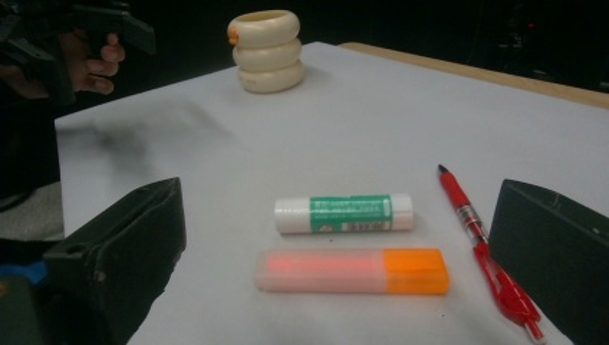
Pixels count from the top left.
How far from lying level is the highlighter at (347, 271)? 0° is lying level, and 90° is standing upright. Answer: 1 degree
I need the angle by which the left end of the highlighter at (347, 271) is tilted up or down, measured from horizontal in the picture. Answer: 0 degrees
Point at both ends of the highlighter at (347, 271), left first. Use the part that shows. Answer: (255, 271) and (447, 272)
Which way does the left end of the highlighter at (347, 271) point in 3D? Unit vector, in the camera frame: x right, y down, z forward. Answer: x=-0.99, y=0.04, z=0.14
